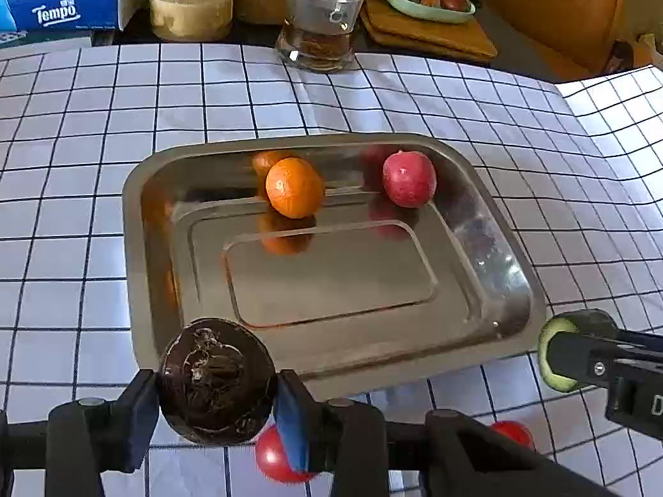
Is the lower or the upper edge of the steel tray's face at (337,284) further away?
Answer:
the upper edge
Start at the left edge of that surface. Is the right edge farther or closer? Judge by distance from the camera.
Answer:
farther
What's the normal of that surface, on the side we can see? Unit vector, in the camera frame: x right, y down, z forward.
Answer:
[0.22, -0.59, -0.78]
